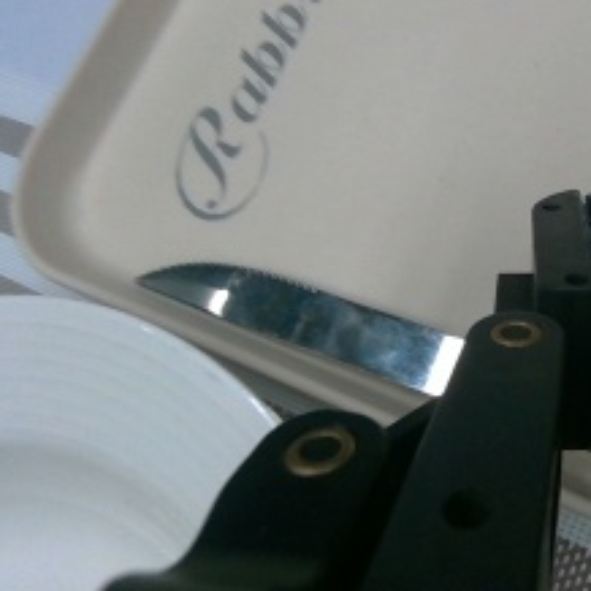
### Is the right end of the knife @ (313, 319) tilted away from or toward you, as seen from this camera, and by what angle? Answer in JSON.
{"direction": "toward", "degrees": 39}

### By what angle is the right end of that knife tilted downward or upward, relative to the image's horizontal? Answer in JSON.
{"direction": "down", "degrees": 18}

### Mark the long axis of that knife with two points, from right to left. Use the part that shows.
(455, 366) and (148, 265)

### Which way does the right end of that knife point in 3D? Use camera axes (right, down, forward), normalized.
[0.73, 0.26, -0.63]

